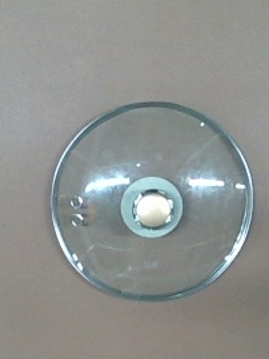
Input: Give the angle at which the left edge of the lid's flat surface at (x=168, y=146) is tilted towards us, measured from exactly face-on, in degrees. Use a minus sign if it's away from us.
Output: 6
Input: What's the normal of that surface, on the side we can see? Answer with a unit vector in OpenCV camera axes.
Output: x=0.04, y=0.05, z=-1.00
